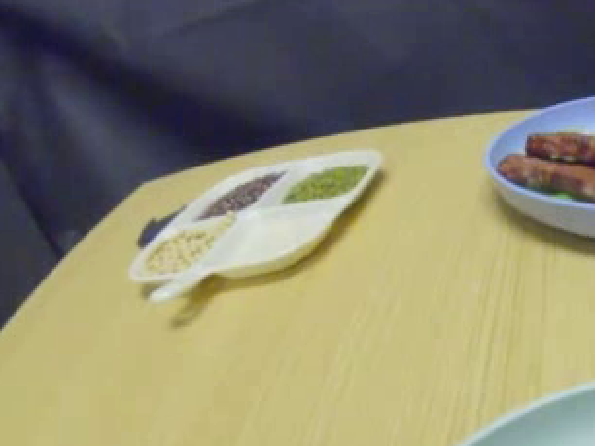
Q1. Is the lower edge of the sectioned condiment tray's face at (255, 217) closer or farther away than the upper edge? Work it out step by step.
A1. Normal (right, down, forward): x=-0.29, y=-0.84, z=-0.45
Result: Closer.

